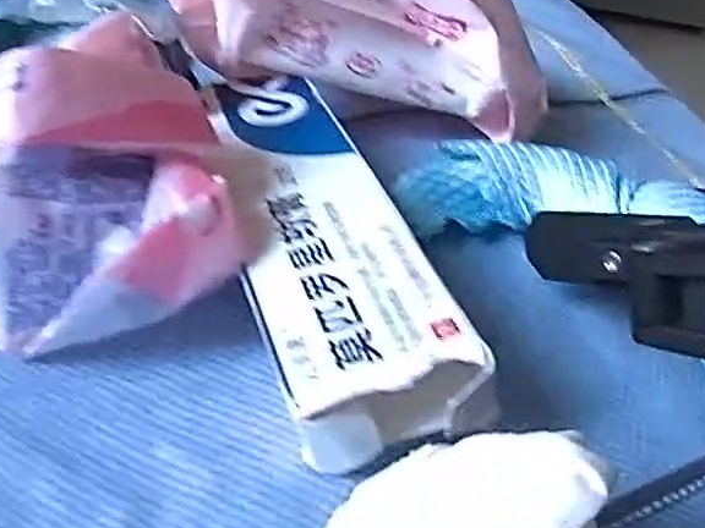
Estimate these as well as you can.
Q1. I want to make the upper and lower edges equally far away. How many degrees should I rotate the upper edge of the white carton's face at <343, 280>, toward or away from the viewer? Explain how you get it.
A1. Normal (right, down, forward): x=0.07, y=-0.76, z=-0.65
Result: turn it 48 degrees toward the viewer

